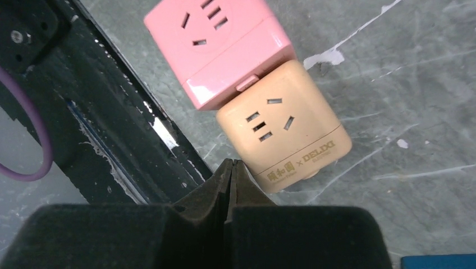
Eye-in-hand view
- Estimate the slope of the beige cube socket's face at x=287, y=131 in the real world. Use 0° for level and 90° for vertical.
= 6 deg
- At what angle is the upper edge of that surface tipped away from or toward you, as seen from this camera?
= 7 deg toward me
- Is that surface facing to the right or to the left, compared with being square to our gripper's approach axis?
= to the left
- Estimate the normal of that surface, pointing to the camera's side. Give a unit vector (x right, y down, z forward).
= [-0.24, 0.14, -0.96]
